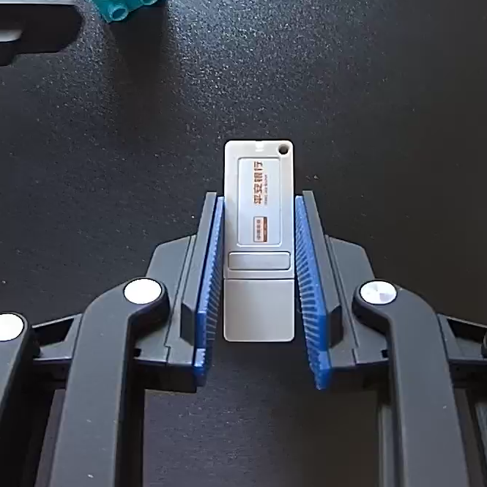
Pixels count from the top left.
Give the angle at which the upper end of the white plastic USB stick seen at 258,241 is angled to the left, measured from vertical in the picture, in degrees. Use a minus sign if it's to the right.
-2
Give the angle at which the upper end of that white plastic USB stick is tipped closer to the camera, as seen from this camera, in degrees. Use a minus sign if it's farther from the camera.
-3
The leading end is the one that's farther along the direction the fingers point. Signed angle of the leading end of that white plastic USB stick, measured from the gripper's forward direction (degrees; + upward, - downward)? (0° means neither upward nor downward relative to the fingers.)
54
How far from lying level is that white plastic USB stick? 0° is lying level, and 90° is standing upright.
3 deg
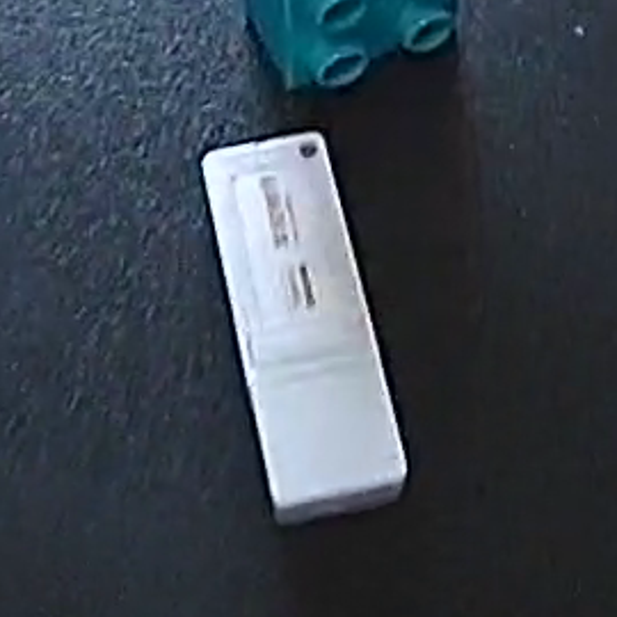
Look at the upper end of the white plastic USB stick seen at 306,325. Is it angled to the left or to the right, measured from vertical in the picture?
Left
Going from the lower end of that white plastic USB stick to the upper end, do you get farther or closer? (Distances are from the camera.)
Farther
